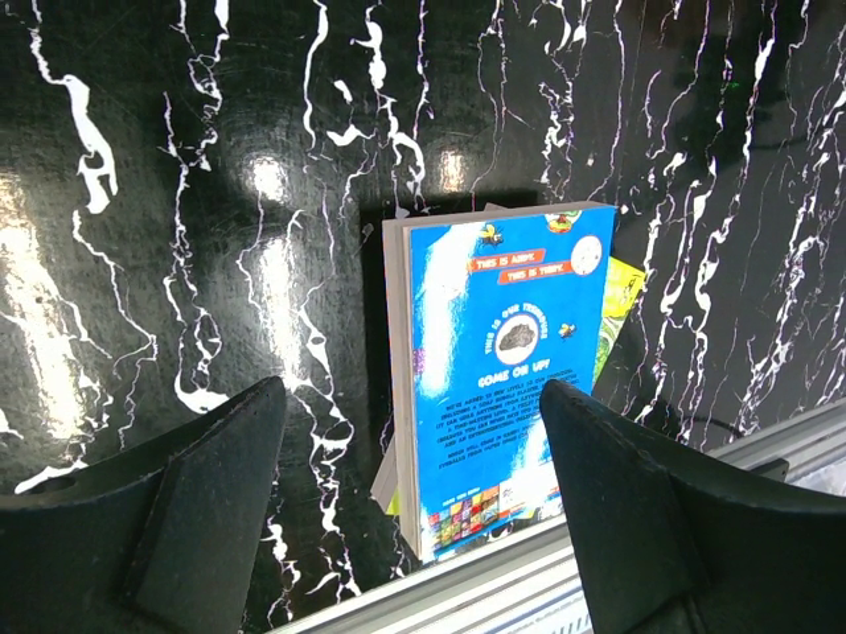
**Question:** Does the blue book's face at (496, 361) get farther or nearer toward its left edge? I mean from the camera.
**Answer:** nearer

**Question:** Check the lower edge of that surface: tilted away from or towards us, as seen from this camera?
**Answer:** away

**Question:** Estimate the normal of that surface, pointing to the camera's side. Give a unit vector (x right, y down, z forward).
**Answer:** (0.47, 0.31, -0.83)

